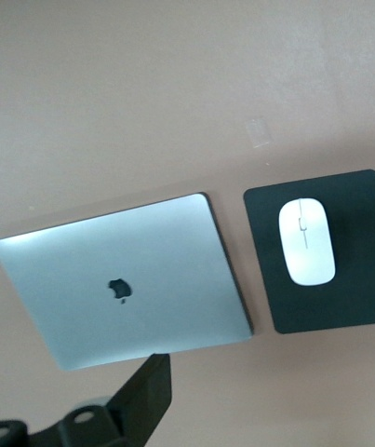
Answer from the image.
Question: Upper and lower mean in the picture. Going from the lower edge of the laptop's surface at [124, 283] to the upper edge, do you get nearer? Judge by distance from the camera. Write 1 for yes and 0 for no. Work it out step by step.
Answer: Normal (right, down, forward): (-0.36, 0.32, -0.88)
Result: 1

